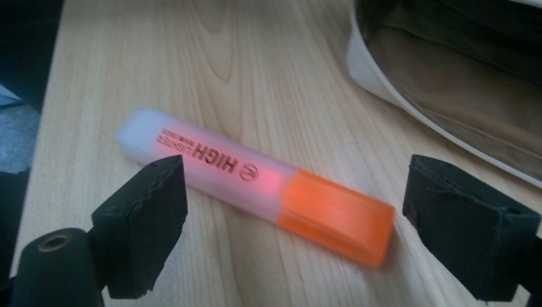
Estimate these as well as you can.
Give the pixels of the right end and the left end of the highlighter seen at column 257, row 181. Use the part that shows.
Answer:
column 388, row 245 and column 125, row 118
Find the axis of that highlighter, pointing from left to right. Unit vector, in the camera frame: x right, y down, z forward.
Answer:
[0.89, 0.40, -0.23]
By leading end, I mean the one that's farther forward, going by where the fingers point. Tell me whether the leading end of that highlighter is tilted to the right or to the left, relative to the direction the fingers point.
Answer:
Left.
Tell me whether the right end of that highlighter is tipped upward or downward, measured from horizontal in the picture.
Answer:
Down.
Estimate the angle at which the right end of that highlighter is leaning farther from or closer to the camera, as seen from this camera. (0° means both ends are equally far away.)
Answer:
Closer by 17 degrees.
